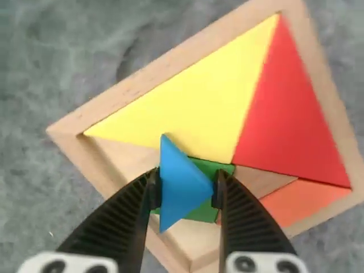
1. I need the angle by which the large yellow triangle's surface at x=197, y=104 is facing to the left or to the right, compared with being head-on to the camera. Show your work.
Normal (right, down, forward): [0.10, 0.36, -0.93]
Result: 9° to the right
